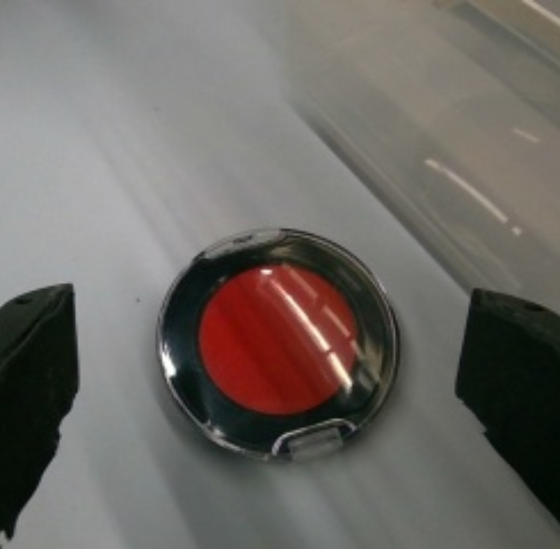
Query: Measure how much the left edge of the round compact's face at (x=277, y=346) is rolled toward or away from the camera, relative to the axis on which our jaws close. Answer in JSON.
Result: {"direction": "away", "degrees": 4}
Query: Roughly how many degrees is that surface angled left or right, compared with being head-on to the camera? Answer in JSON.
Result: {"direction": "right", "degrees": 3}
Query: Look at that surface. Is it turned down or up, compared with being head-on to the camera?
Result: Up.
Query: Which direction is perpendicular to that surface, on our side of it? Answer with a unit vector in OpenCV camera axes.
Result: (0.05, -0.42, -0.90)
